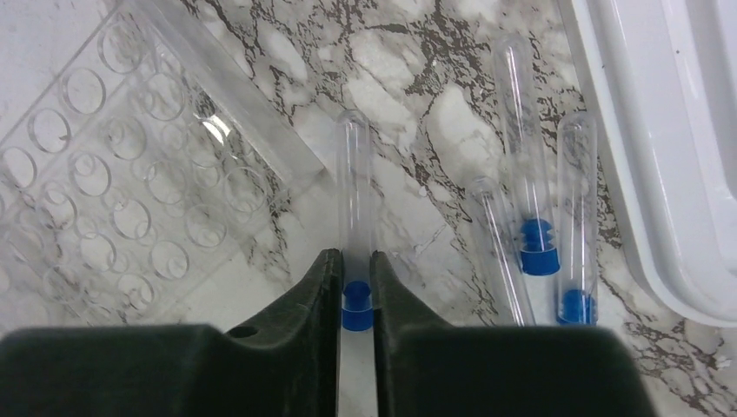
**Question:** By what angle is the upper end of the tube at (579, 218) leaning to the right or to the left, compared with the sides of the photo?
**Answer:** 0°

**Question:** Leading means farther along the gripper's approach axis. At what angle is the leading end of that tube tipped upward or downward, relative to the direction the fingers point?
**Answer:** 49° up

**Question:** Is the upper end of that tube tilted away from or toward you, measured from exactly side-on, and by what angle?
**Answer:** 12° toward

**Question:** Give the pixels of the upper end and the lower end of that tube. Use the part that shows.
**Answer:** (578, 112) and (579, 325)

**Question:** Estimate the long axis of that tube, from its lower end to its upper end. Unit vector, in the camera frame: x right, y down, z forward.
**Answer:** (-0.09, -0.98, -0.15)

